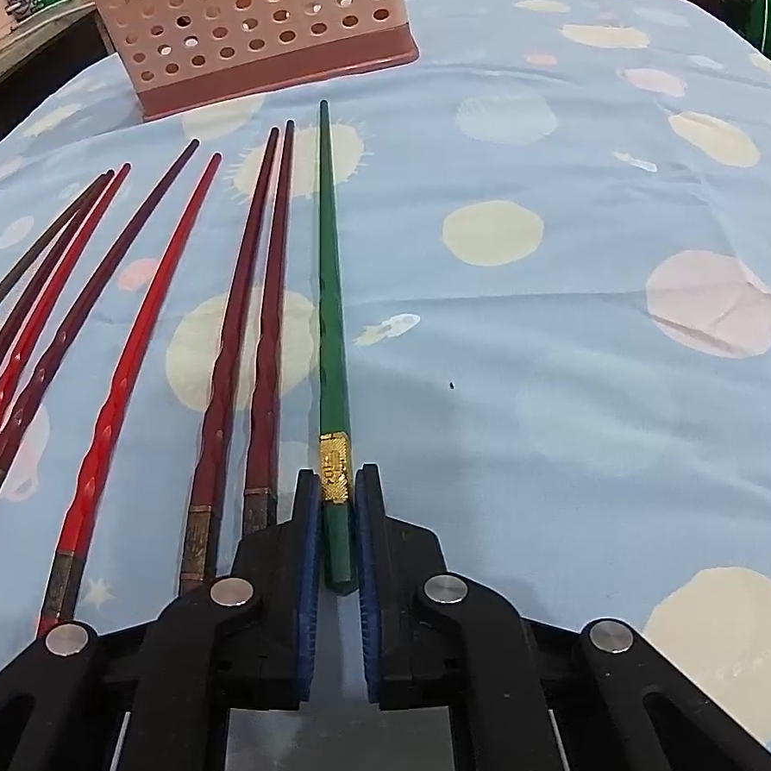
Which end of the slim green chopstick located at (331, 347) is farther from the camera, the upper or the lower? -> the upper end
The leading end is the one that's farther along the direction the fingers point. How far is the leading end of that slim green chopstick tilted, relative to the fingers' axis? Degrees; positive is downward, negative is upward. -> -36
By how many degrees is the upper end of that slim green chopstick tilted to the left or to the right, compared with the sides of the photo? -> to the left by 2 degrees
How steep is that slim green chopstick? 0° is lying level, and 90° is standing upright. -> 1 degree
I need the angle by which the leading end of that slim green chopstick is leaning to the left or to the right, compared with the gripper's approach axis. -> to the left by 3 degrees
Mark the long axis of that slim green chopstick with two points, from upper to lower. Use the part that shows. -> (324, 100) and (341, 593)
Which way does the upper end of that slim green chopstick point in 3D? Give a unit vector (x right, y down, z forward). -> (-0.09, -0.80, 0.59)
